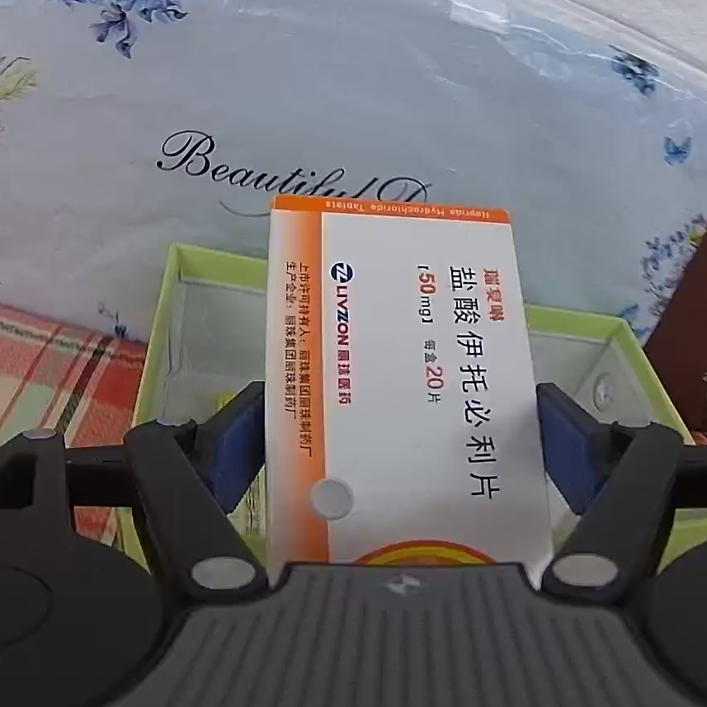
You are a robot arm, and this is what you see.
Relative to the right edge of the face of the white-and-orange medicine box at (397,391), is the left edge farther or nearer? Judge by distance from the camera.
nearer
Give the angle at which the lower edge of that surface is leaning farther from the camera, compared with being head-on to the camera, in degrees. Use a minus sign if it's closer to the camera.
-15
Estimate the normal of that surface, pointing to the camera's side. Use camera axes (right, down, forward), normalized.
[0.11, -0.32, -0.94]
